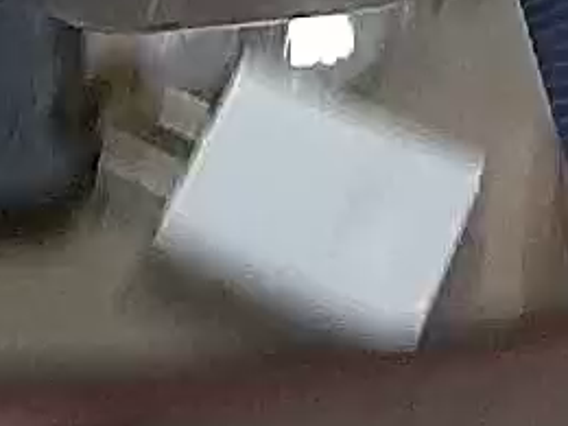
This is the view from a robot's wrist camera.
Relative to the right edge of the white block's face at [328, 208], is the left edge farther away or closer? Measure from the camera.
Closer
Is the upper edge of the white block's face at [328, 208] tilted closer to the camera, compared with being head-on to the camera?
No
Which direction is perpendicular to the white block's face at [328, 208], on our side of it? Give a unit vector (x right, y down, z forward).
x=0.20, y=-0.23, z=-0.95
